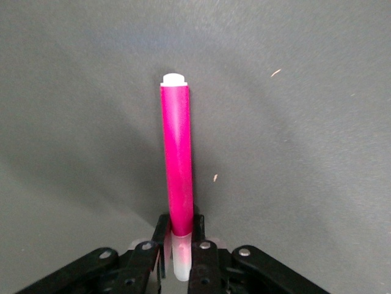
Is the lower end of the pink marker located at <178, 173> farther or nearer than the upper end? farther
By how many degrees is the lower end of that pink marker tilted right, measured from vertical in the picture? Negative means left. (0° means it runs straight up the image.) 3
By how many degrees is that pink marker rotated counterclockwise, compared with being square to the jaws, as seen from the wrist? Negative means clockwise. 0
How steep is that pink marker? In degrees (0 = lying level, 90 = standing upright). 2°
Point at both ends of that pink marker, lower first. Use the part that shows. <183, 280> and <174, 73>
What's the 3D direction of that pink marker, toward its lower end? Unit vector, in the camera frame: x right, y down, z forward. x=0.02, y=0.96, z=0.29
